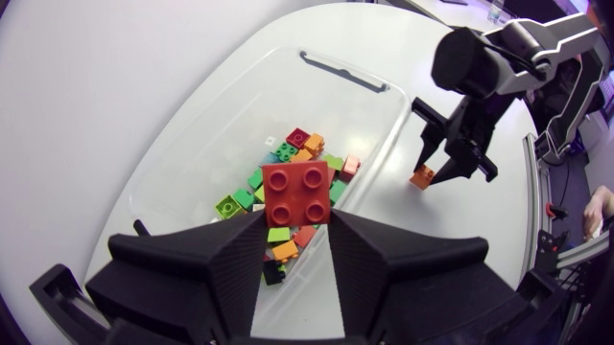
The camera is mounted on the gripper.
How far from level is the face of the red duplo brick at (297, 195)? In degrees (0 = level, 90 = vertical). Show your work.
Normal (right, down, forward): [0.04, -0.02, -1.00]
Up: [-0.04, -0.42, -0.91]
Result: 24 degrees
